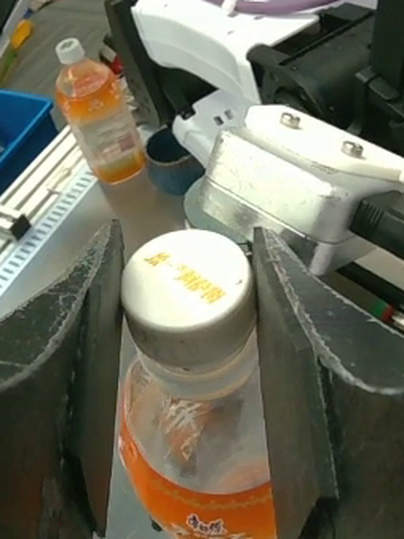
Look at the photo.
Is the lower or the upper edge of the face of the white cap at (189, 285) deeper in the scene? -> The upper edge.
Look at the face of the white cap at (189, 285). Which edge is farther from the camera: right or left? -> The left edge.
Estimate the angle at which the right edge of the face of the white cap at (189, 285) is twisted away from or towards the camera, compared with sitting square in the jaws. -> 7 degrees towards the camera.
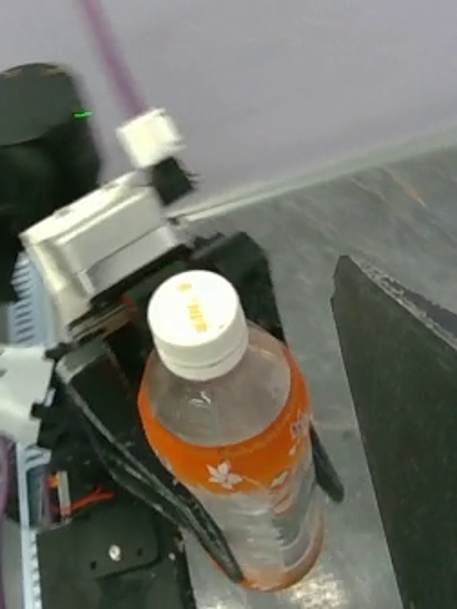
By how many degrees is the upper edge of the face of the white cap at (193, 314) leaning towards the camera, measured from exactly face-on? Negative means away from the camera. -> -33
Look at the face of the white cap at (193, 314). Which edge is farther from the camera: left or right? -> The left edge.
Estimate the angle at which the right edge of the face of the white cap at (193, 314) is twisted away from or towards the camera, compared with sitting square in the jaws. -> 11 degrees towards the camera.
